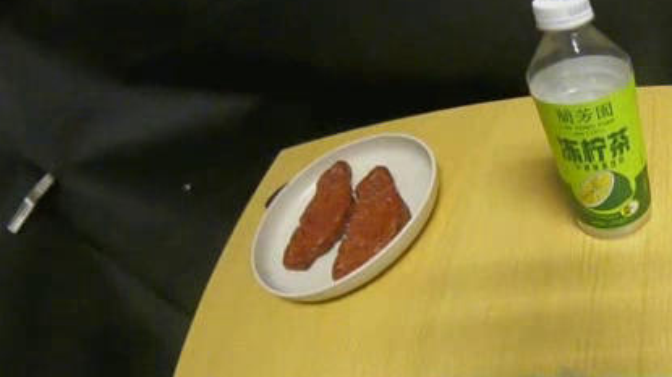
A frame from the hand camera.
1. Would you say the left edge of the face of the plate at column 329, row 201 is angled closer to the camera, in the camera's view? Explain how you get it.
Normal (right, down, forward): (-0.56, -0.62, -0.54)
Result: No.
